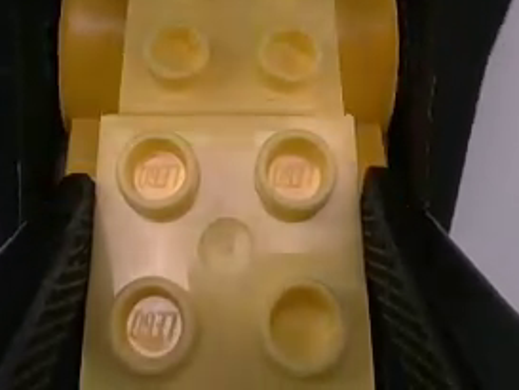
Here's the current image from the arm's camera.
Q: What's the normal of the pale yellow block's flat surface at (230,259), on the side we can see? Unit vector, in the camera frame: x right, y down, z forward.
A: (0.00, -0.18, -0.98)
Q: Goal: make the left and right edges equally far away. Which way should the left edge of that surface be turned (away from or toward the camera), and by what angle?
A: Turn it 2 deg toward the camera
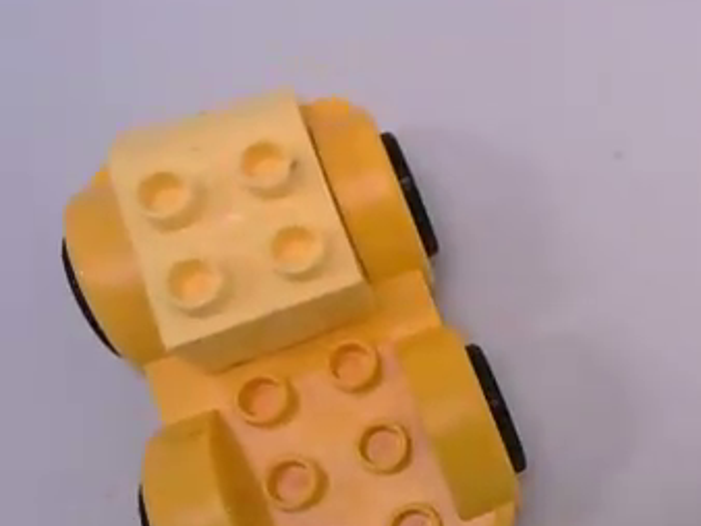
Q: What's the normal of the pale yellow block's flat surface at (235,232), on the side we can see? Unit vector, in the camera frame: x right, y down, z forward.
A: (-0.18, -0.31, -0.94)
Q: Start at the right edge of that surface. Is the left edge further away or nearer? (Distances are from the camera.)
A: Further away
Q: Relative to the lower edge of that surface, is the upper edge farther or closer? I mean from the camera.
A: Farther
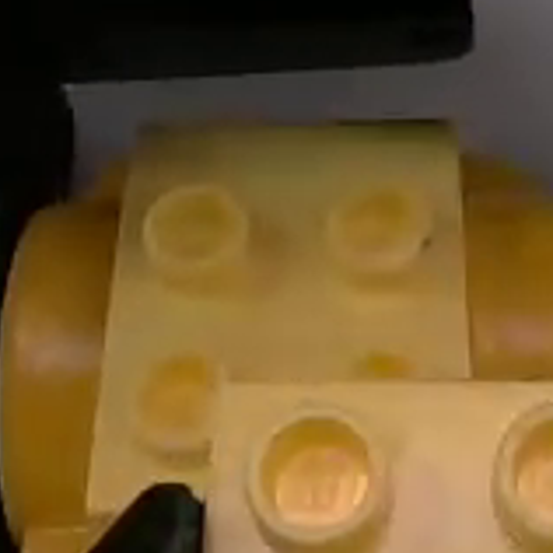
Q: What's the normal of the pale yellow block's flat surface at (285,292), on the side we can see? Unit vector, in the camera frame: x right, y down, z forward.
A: (-0.07, -0.44, -0.89)
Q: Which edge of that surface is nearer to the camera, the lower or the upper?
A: Lower
